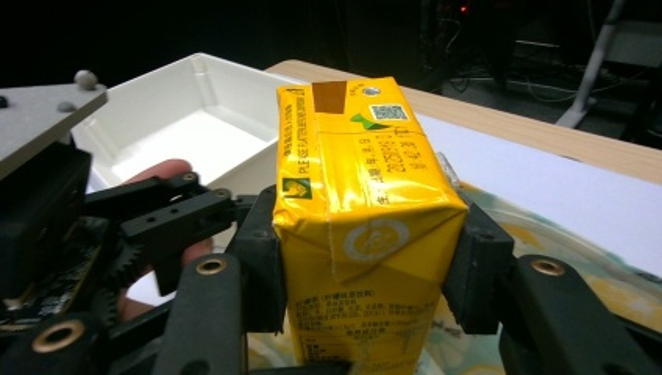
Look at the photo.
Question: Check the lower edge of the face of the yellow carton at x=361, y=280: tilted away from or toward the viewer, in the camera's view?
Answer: Away

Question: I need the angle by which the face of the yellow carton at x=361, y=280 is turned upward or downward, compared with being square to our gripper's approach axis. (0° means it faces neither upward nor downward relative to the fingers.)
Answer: Down by 16°

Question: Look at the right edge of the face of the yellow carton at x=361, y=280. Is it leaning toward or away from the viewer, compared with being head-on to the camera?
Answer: Away

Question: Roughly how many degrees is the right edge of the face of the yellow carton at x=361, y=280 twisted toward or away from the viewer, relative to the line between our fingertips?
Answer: Away by 5°

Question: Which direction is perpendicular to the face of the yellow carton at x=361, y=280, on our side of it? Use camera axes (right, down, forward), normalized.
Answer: [0.10, 0.56, -0.83]

